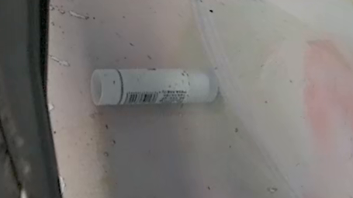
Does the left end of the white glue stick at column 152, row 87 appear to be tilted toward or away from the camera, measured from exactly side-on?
toward
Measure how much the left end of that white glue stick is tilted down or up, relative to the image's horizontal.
0°
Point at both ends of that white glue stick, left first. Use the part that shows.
column 91, row 87 and column 217, row 86
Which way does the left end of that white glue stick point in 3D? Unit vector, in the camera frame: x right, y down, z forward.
(-0.87, 0.03, -0.49)
